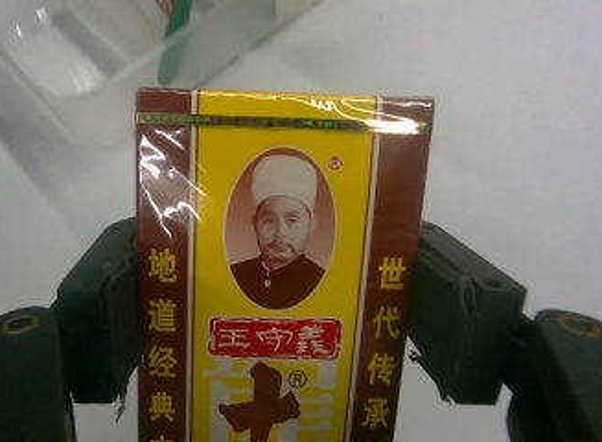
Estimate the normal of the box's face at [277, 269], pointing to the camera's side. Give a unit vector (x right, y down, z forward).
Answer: x=0.16, y=0.16, z=-0.97
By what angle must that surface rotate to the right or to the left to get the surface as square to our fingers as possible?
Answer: 0°.
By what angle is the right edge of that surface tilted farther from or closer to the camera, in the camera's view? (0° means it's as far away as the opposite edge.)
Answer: Farther from the camera by 6°.
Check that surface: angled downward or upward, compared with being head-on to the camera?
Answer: Downward.
